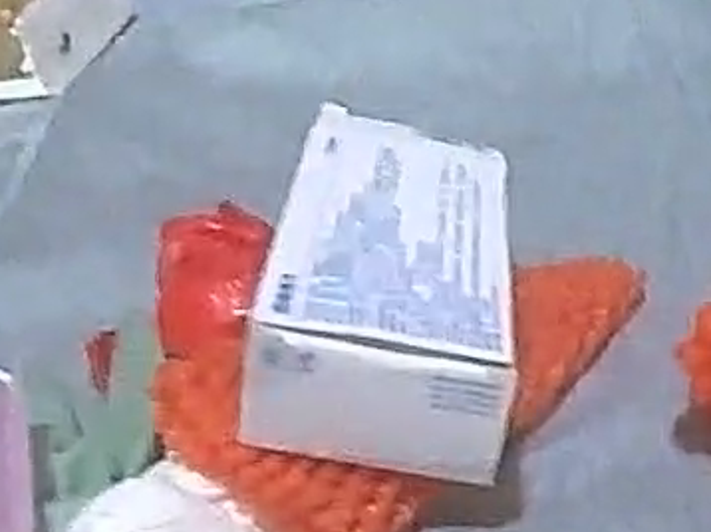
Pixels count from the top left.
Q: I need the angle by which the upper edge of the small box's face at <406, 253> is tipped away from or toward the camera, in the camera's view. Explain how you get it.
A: Normal (right, down, forward): x=0.16, y=-0.86, z=-0.48
Result: 62° away from the camera
